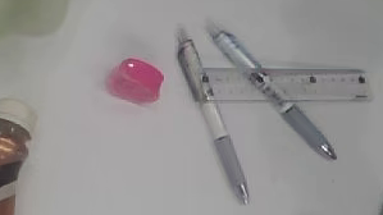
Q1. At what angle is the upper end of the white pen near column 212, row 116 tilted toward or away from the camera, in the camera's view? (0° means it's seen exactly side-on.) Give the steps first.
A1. Ends: upper column 176, row 28; lower column 247, row 203
Axis, lower to upper (right, down, forward): (-0.37, -0.92, 0.15)
Result: away from the camera by 7°

